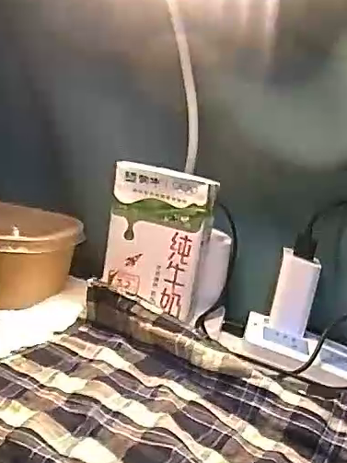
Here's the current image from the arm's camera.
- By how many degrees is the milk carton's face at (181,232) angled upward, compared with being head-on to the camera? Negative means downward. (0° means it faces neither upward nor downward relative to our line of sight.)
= -4
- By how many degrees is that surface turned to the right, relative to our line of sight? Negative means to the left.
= -14
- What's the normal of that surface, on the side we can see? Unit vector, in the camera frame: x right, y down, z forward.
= (-0.25, 0.07, -0.97)
